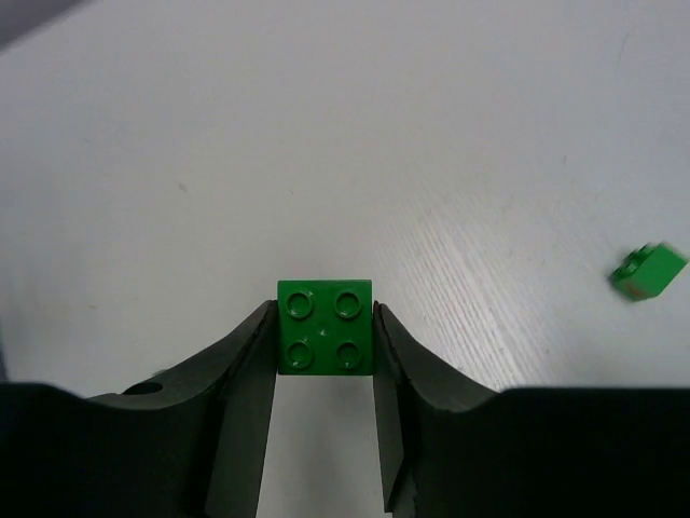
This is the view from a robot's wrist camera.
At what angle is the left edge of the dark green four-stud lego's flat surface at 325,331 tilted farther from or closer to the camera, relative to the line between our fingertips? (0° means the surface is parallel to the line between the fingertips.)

farther from the camera by 1 degree

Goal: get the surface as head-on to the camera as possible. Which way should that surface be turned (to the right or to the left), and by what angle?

turn it to the right by 4 degrees

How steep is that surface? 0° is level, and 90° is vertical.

18 degrees

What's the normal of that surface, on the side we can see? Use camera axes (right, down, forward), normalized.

x=-0.02, y=0.06, z=-1.00

